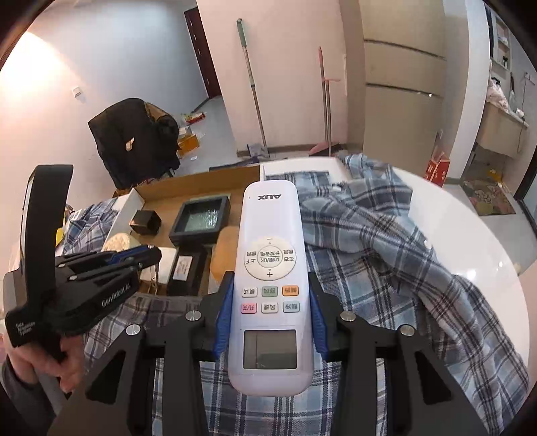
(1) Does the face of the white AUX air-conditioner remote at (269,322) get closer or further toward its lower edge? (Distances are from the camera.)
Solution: Closer.
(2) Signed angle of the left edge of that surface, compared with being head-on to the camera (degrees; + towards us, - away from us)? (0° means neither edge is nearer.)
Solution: -7
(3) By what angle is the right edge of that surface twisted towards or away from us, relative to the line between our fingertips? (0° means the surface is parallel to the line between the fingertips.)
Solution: Towards us by 7 degrees.
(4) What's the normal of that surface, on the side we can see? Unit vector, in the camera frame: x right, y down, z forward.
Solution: (-0.12, -0.60, -0.79)
